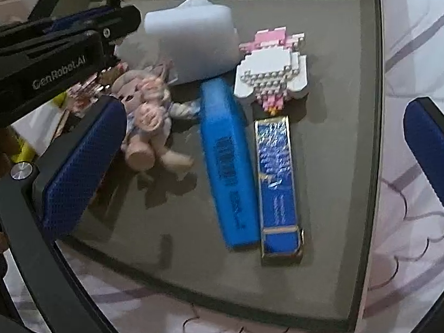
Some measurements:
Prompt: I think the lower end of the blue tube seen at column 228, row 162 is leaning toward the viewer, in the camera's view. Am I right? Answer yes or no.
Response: yes

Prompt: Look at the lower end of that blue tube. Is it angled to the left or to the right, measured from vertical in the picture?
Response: to the right

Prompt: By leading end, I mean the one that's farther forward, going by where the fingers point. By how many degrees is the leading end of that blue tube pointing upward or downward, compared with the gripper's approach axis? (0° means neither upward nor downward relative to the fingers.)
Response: upward by 38 degrees

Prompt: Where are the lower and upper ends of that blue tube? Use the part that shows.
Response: column 243, row 246 and column 215, row 78

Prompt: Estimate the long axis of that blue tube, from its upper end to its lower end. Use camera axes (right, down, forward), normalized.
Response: x=0.14, y=0.97, z=-0.19

